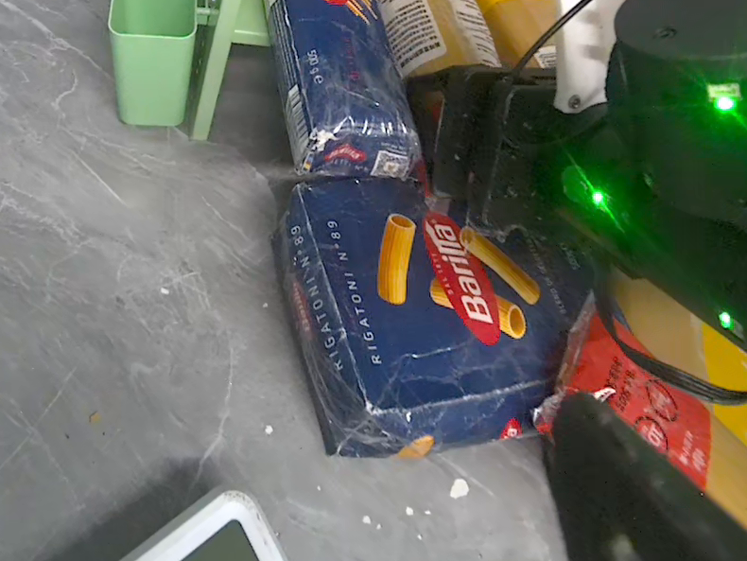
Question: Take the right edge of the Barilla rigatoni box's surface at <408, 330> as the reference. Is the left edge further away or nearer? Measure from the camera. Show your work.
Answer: Normal (right, down, forward): x=0.35, y=-0.46, z=-0.82
Result: Nearer

